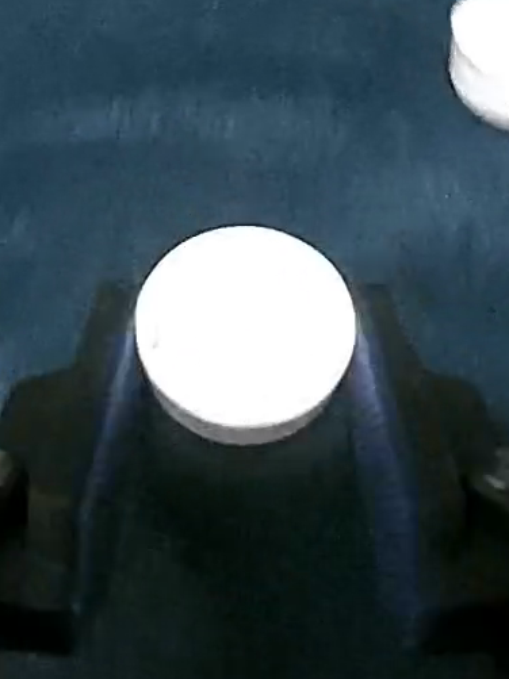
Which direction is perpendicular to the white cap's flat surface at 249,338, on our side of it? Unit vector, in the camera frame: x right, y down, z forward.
(-0.04, -0.30, -0.95)
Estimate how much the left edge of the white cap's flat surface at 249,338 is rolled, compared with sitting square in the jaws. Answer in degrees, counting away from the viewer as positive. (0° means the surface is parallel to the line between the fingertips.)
4
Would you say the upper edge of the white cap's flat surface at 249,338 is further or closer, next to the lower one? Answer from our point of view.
further
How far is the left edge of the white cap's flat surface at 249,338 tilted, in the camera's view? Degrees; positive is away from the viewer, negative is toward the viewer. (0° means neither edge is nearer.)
3
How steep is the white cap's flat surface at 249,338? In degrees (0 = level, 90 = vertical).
5 degrees
